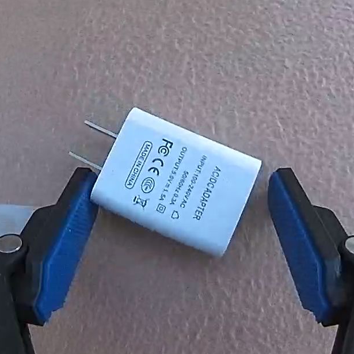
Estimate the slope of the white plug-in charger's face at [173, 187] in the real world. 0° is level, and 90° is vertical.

3 degrees

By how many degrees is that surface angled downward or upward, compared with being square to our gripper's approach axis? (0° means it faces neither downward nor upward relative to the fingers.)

35 degrees up

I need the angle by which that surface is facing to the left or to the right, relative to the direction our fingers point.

2 degrees left

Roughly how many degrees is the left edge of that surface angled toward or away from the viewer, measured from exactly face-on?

3 degrees away

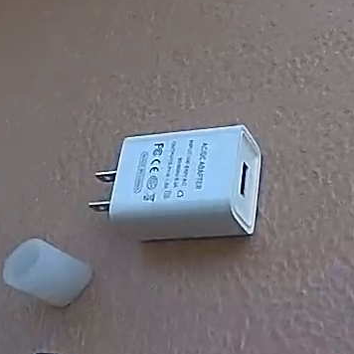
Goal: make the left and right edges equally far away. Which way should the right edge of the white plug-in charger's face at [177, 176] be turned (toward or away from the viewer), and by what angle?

turn it 28 degrees away from the viewer

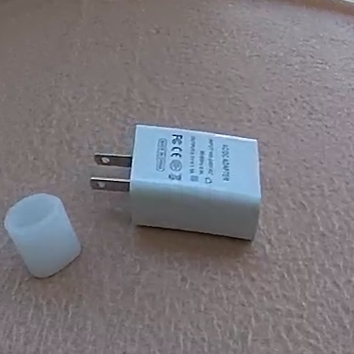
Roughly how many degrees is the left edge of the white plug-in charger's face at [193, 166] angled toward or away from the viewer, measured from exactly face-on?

3 degrees toward

